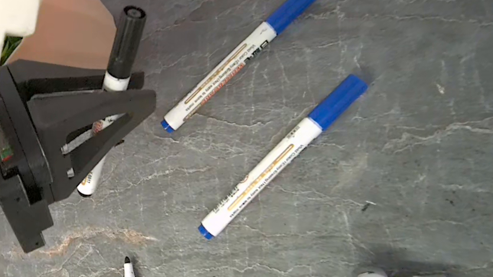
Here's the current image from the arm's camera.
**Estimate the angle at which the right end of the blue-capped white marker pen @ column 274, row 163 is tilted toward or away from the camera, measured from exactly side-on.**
toward the camera by 1 deg

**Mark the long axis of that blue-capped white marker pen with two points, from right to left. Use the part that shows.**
column 359, row 78 and column 202, row 235

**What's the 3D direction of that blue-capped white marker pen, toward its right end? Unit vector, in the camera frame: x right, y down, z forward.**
[0.67, -0.74, -0.02]

